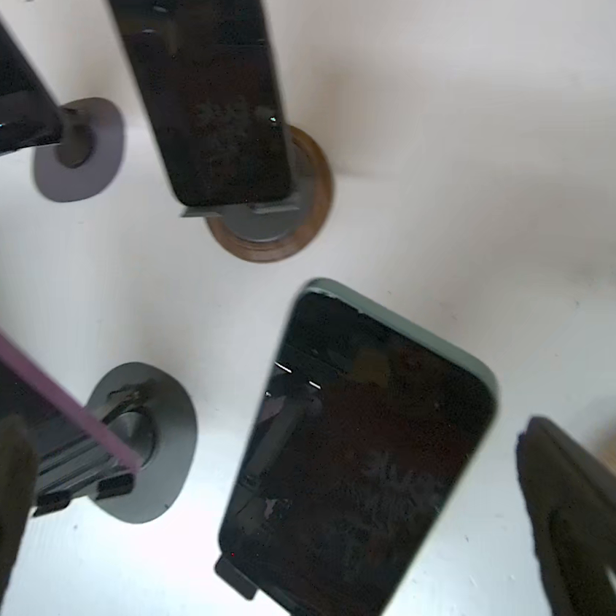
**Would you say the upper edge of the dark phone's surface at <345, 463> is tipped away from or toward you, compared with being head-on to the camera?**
toward

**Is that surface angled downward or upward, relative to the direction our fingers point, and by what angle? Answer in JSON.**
{"direction": "up", "degrees": 13}

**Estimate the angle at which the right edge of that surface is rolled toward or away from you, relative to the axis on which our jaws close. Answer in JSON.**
{"direction": "toward", "degrees": 23}

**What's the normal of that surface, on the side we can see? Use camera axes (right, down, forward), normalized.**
[-0.33, 0.45, -0.83]

